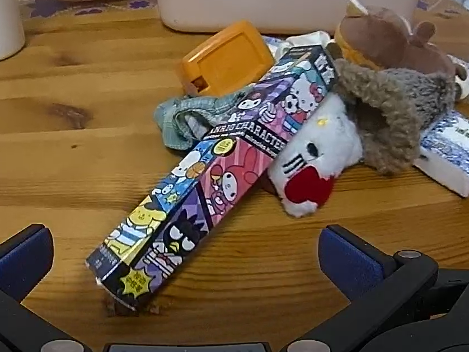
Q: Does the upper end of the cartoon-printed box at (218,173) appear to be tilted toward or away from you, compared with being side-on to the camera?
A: Away.
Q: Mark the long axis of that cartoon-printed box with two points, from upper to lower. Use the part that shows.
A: (327,52) and (105,289)
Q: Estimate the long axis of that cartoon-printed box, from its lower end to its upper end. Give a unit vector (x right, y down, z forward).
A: (0.64, -0.71, 0.29)
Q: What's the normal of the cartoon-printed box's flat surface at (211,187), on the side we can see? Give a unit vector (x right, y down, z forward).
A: (0.56, 0.16, -0.82)
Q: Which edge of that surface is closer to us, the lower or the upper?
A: Upper.
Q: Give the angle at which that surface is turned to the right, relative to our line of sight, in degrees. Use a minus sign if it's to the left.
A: 31
